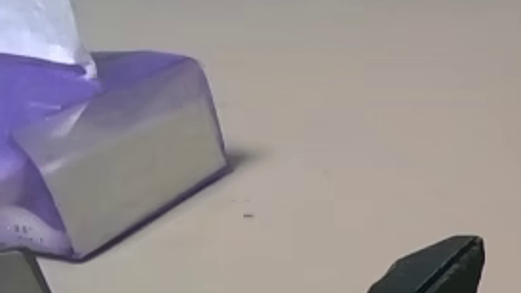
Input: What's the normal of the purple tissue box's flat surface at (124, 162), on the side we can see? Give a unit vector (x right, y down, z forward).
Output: [0.77, -0.01, -0.64]
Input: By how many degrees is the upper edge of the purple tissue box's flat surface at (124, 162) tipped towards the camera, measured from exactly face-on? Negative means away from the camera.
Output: 0
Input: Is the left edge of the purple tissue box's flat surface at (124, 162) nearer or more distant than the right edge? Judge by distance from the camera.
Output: Nearer
